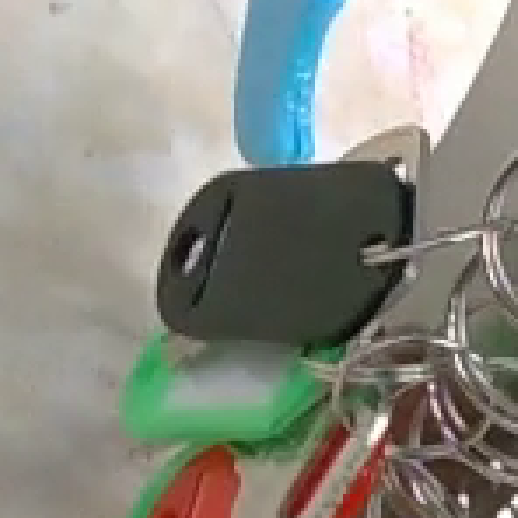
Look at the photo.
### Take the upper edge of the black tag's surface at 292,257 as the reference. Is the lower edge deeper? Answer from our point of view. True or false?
False.

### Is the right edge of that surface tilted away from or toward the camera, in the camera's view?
Toward the camera.

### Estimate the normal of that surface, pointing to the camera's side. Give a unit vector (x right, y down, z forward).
[-0.79, -0.33, -0.51]

